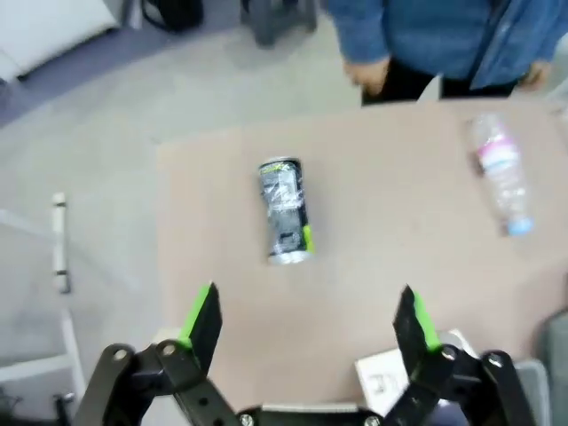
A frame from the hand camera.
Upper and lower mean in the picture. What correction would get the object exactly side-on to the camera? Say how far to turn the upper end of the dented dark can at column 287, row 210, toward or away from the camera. turn it 16° toward the camera
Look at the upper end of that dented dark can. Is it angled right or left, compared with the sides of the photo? left
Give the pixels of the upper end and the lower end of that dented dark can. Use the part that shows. column 278, row 157 and column 295, row 262
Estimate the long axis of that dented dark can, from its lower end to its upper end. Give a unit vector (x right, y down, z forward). [-0.15, -0.95, 0.26]
